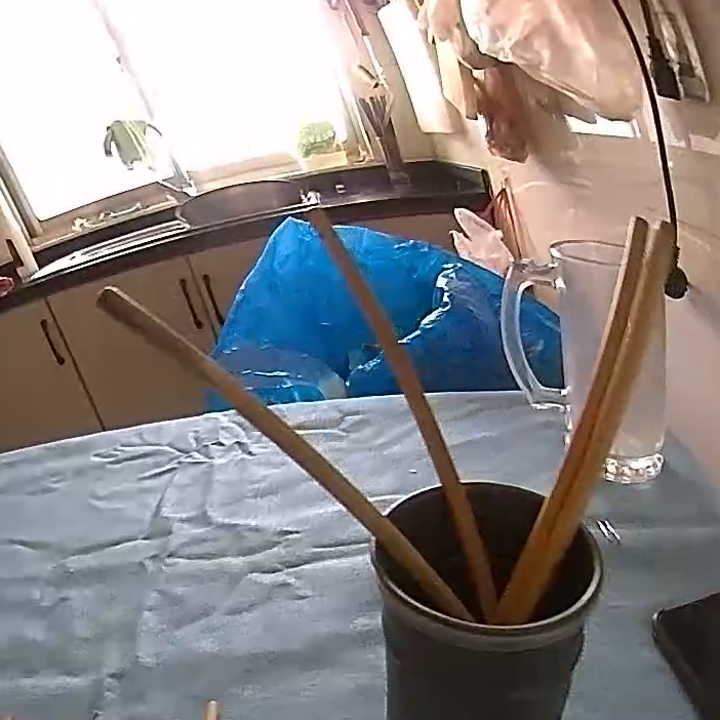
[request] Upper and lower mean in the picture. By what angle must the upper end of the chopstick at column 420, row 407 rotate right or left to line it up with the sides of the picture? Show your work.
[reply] Ends: upper column 313, row 211; lower column 495, row 618
Result: turn it right by 24 degrees
